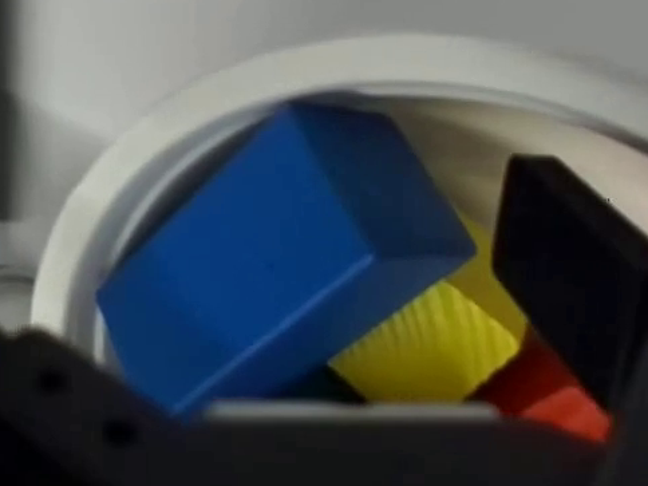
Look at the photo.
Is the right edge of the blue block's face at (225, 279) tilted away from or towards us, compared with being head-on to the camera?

towards

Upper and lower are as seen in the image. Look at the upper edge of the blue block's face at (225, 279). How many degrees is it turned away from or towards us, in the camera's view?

away by 8°

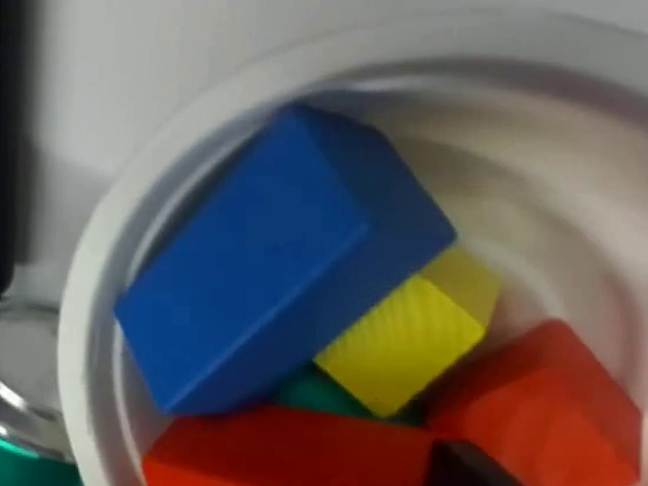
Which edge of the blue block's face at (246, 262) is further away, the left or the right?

left

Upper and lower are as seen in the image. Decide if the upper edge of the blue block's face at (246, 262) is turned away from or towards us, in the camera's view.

away

